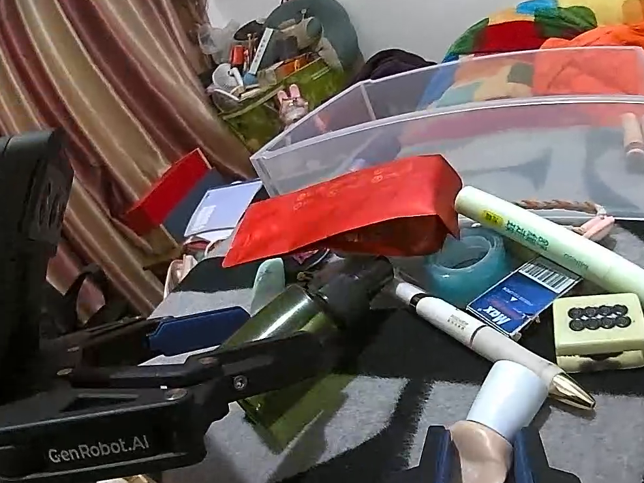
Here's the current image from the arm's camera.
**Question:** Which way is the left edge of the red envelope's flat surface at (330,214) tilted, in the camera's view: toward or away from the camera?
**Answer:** Away

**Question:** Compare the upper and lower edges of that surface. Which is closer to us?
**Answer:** Lower

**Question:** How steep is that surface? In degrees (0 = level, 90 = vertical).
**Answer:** 13 degrees

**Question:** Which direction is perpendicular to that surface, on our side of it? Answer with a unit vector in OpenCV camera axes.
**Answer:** x=-0.50, y=-0.63, z=-0.60

